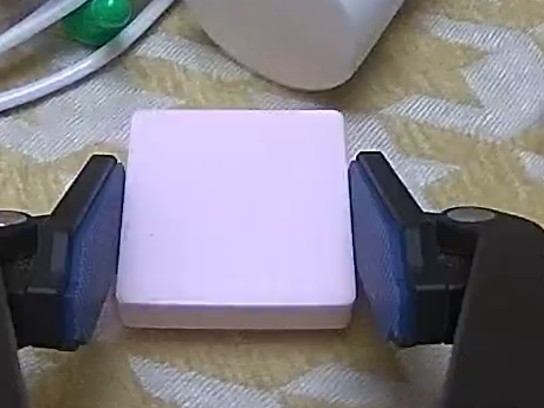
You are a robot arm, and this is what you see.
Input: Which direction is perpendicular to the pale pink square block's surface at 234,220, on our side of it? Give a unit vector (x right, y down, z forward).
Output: x=0.01, y=-0.40, z=-0.92
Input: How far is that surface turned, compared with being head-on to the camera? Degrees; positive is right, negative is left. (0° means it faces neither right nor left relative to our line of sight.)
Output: -2
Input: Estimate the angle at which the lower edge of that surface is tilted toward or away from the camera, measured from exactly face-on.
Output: Toward by 22°
